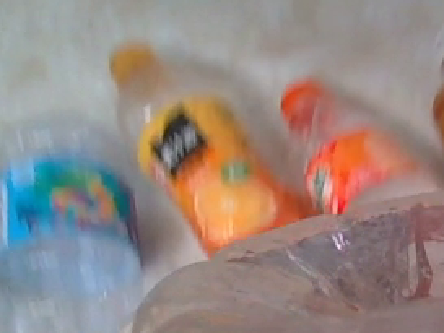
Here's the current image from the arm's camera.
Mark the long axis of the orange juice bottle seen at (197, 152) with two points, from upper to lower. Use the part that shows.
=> (119, 47) and (265, 245)
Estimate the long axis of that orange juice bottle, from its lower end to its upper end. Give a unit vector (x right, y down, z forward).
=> [-0.44, -0.61, 0.67]
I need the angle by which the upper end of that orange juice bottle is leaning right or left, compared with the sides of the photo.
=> Left by 37 deg
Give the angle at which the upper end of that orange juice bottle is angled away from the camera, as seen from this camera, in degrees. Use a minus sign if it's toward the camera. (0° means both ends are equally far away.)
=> 45
